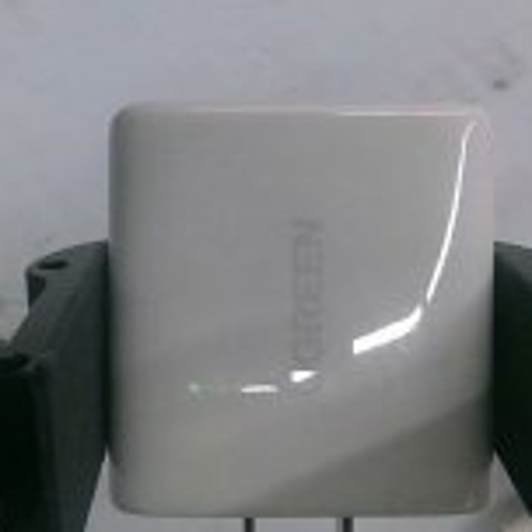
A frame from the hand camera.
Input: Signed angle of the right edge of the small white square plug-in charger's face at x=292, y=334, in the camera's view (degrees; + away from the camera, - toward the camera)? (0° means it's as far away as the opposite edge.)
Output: 4
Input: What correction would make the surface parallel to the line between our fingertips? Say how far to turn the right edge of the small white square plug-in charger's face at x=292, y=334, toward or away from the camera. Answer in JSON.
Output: {"turn": "away", "degrees": 1}
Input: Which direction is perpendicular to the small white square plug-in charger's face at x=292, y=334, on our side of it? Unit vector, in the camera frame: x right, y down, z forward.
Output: [0.03, 0.02, -1.00]
